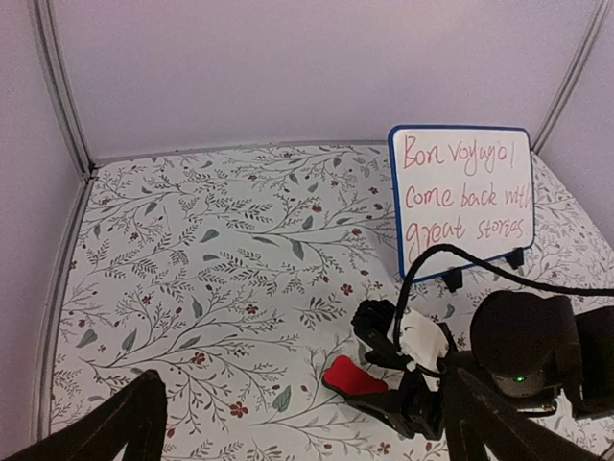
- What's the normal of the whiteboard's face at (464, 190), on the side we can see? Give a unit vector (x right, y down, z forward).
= x=0.26, y=0.11, z=-0.96
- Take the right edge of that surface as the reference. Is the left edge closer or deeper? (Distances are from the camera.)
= closer
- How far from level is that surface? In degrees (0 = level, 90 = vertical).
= 47 deg
